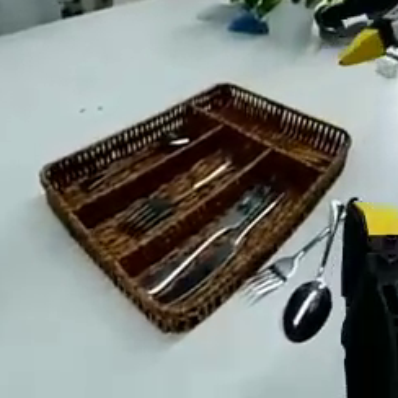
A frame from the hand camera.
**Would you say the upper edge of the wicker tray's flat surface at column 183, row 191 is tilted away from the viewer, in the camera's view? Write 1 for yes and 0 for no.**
1

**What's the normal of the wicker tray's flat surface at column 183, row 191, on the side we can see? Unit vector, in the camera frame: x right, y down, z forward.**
[0.03, -0.66, -0.75]

